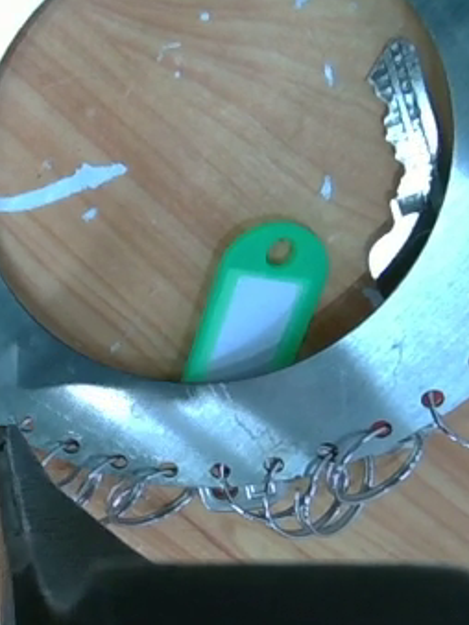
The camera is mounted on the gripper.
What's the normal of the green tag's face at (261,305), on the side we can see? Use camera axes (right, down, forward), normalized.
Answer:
(0.13, 0.43, -0.89)
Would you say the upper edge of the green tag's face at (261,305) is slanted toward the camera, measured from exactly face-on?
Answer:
Yes
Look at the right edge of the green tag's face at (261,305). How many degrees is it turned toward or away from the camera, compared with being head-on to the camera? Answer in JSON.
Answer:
{"direction": "away", "degrees": 10}
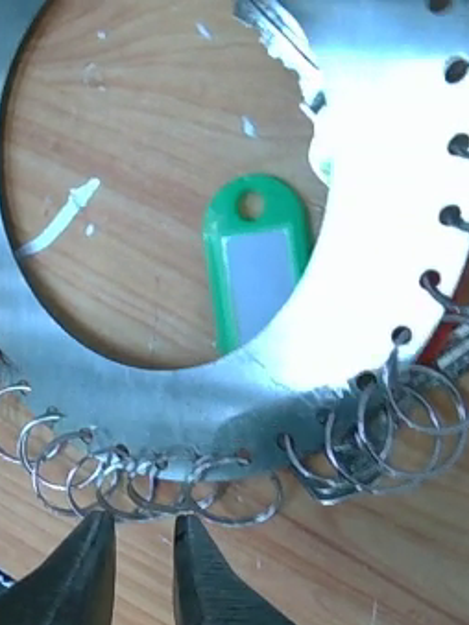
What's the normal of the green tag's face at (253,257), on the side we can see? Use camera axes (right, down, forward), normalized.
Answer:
(-0.40, 0.14, -0.91)
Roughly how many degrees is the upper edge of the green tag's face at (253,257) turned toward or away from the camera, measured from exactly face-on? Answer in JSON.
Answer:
{"direction": "toward", "degrees": 4}
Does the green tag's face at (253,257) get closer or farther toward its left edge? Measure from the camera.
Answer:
Farther
